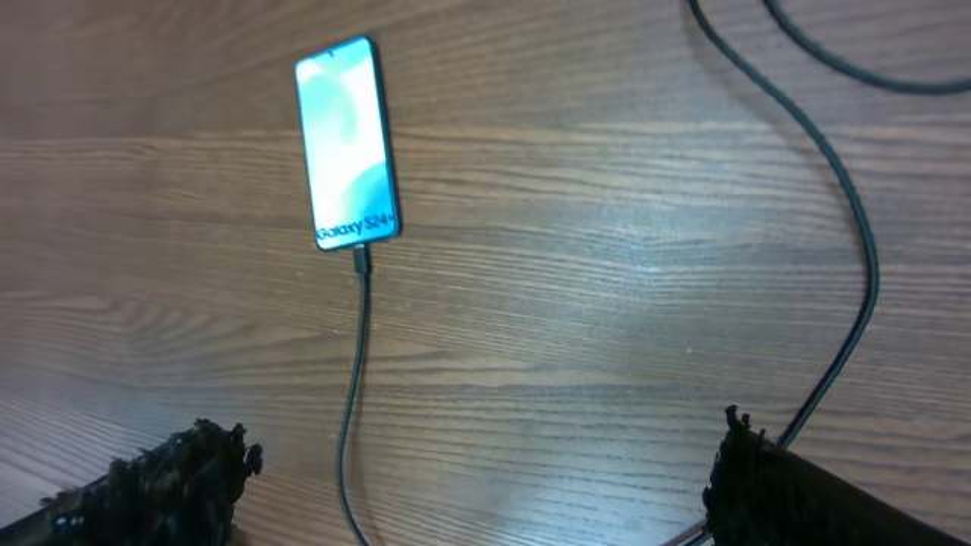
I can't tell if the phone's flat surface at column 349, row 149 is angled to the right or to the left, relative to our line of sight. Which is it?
to the left
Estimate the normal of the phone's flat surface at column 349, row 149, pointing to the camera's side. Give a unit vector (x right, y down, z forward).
(-0.36, 0.00, -0.93)
